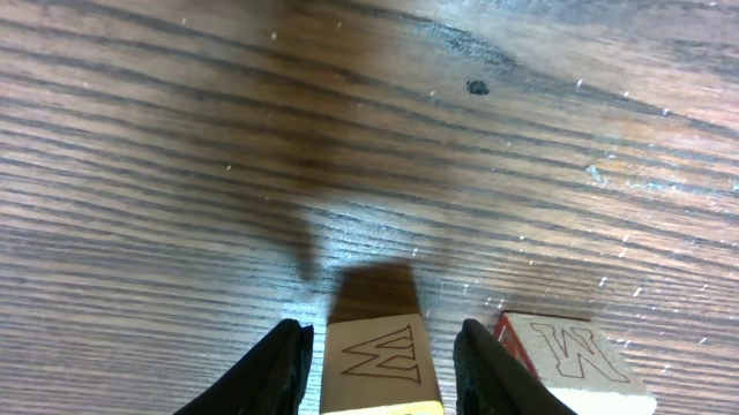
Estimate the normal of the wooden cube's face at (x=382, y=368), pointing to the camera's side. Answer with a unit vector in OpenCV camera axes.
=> (-0.08, -0.93, -0.36)
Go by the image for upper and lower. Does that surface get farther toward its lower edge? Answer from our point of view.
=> No.
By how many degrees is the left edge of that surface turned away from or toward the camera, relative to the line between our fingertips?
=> 5 degrees away from the camera.
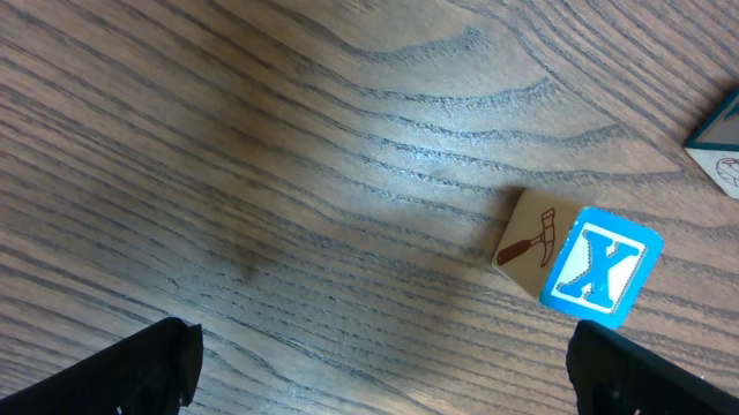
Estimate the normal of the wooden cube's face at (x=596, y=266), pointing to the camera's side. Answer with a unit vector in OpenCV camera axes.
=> (0.10, 0.19, -0.98)
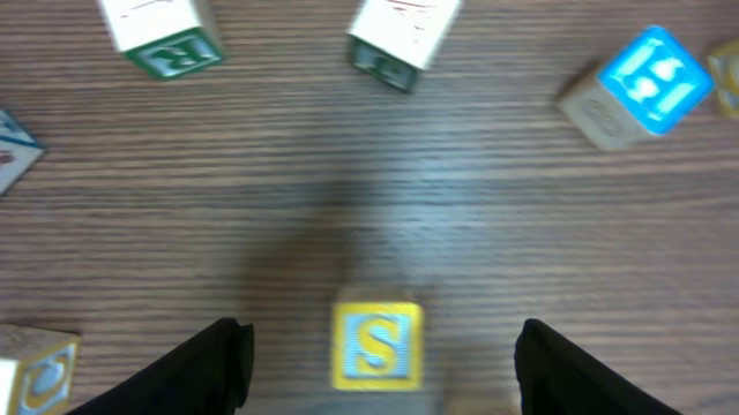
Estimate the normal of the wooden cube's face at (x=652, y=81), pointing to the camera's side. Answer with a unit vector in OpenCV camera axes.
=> (-0.05, -0.01, -1.00)
